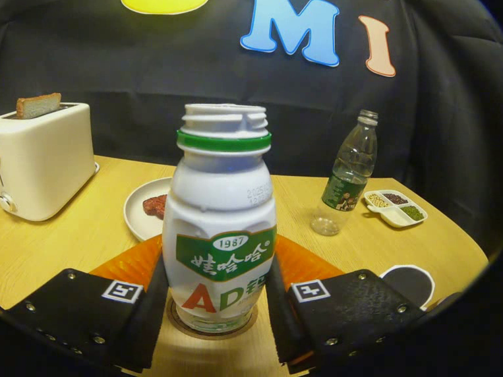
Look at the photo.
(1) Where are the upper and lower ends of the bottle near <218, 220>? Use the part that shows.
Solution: <228, 104> and <207, 333>
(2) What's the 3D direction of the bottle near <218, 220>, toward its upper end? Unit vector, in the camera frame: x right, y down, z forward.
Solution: [0.09, -0.96, -0.25]
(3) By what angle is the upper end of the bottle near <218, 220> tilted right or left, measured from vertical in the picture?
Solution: Right by 5°.
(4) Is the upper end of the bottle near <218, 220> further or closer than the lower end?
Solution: Closer.
